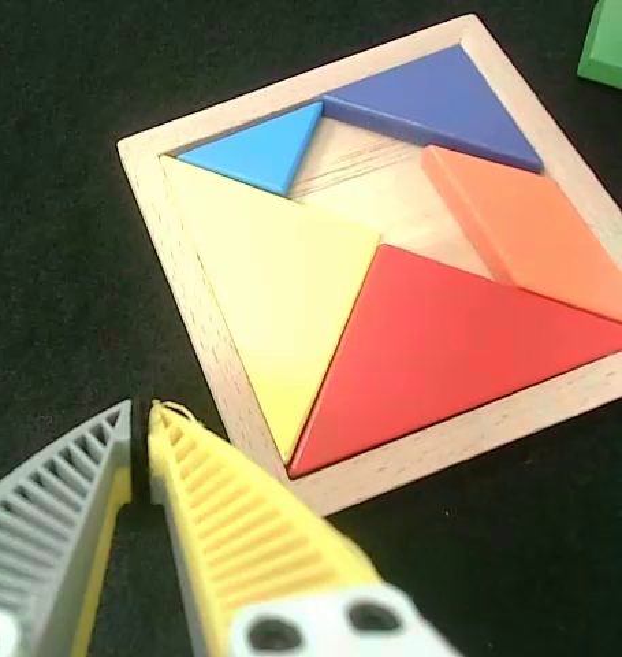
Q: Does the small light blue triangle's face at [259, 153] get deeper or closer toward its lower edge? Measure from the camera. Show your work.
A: Normal (right, down, forward): [0.14, -0.33, -0.93]
Result: Closer.
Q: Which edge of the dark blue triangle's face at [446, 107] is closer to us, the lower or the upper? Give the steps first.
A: Normal (right, down, forward): [0.14, -0.37, -0.92]
Result: Lower.
